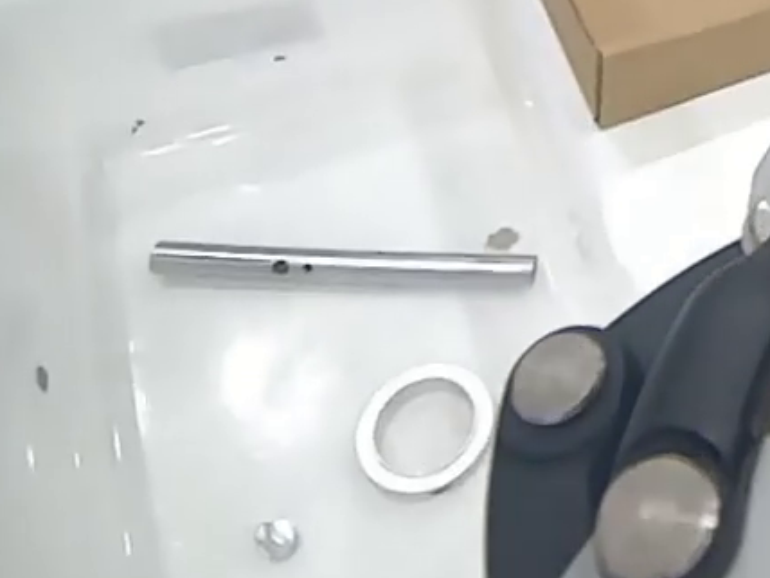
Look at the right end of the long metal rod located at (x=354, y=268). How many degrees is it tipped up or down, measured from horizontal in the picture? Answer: Down by 2 degrees.
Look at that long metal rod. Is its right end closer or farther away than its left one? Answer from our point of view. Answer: Closer.
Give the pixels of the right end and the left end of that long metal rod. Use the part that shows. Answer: (x=537, y=271) and (x=148, y=260)
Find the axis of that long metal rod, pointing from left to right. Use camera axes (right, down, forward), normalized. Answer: [0.97, 0.11, -0.22]
